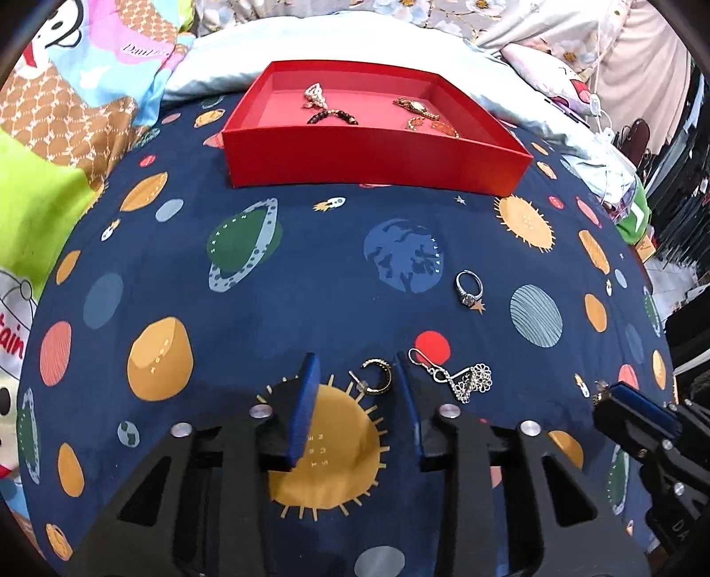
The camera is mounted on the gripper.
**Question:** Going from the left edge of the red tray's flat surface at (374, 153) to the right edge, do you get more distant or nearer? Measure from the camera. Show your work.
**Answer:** Normal (right, down, forward): [0.11, 0.86, -0.49]
Result: more distant

